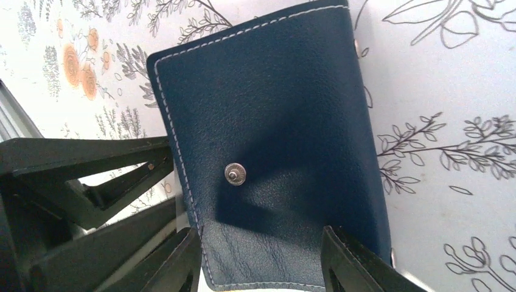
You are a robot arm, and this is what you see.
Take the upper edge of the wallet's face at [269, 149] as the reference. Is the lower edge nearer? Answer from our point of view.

No.

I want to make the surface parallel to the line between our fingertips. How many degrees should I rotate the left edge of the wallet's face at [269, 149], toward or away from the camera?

Turn it toward the camera by 15°.

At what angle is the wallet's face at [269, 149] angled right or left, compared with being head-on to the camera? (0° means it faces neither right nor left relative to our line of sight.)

Left by 15°.

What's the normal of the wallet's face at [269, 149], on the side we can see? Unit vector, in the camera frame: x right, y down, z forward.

[-0.29, 0.22, -0.93]

